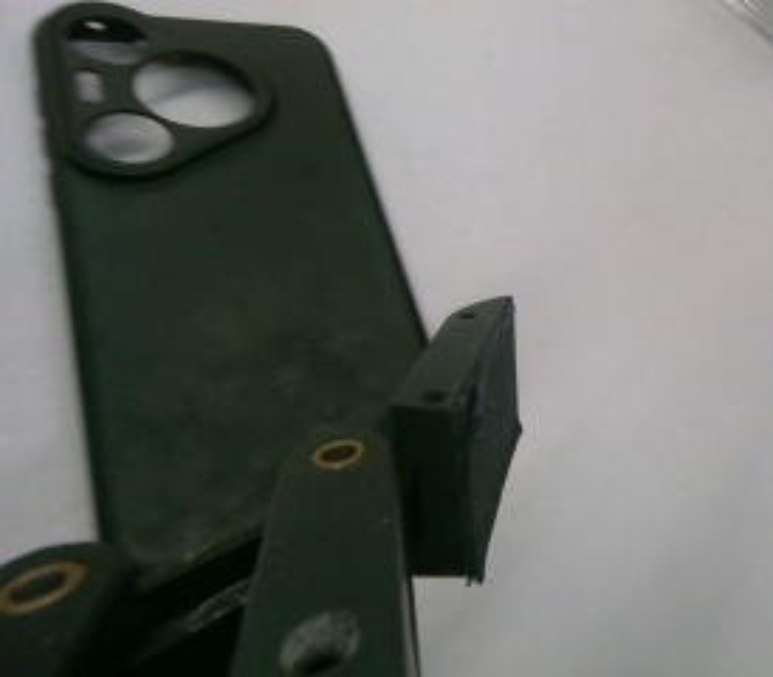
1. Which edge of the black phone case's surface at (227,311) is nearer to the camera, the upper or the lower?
The lower edge
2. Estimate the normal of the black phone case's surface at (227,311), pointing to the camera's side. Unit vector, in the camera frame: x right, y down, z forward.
x=0.10, y=-0.47, z=-0.88
